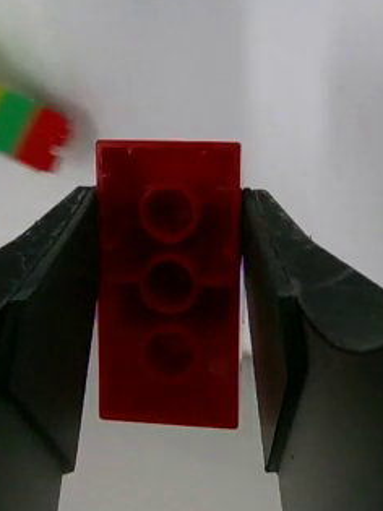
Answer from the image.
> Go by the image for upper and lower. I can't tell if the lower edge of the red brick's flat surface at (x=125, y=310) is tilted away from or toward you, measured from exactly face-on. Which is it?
away from me
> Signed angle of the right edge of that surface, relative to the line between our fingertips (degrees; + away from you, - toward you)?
-3
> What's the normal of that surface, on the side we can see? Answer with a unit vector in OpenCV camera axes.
x=-0.06, y=0.21, z=-0.97
